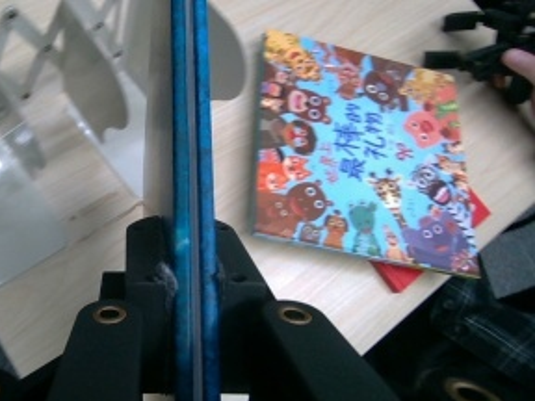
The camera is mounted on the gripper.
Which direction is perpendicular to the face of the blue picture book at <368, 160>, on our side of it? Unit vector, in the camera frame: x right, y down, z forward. [0.43, -0.35, -0.83]
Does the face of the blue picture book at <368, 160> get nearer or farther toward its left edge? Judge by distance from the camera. Nearer
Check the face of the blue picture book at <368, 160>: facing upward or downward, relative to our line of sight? Upward
